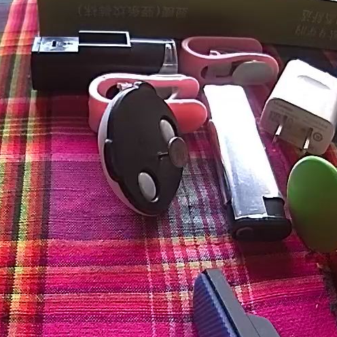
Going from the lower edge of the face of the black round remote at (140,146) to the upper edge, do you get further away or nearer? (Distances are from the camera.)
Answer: further away
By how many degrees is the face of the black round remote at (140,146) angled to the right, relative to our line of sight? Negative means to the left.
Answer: 52
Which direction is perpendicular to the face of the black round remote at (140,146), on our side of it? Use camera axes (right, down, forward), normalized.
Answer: [0.81, -0.18, -0.56]
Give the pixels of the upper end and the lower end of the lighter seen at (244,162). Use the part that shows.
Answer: (221,80) and (263,244)
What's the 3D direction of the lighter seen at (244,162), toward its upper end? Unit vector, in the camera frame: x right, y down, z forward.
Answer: [-0.06, -0.73, 0.68]
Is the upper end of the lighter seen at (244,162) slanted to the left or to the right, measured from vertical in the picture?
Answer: left
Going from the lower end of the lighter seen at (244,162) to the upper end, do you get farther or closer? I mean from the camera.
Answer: farther
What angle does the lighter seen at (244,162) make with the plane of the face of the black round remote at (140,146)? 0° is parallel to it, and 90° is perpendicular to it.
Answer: 17 degrees
